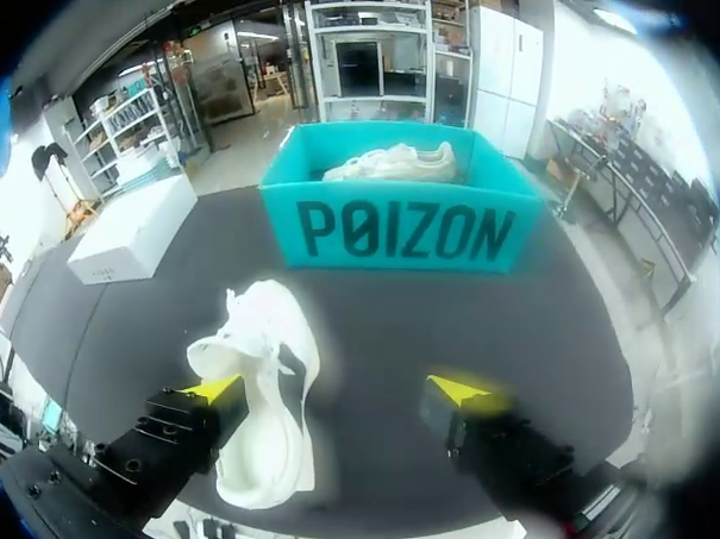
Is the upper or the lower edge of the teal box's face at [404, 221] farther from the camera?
lower

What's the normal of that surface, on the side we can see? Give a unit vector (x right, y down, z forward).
[-0.04, 0.75, -0.66]

